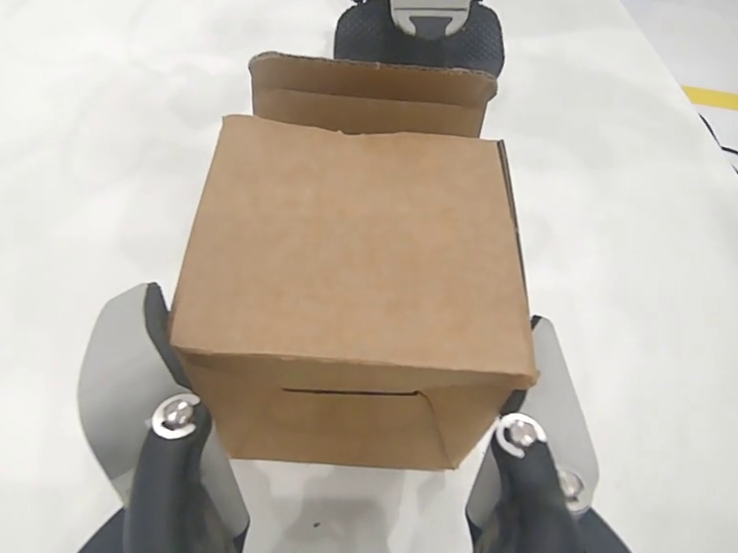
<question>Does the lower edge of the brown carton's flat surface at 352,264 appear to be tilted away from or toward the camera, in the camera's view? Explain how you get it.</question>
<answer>Normal (right, down, forward): x=0.07, y=-0.61, z=-0.79
Result: toward</answer>
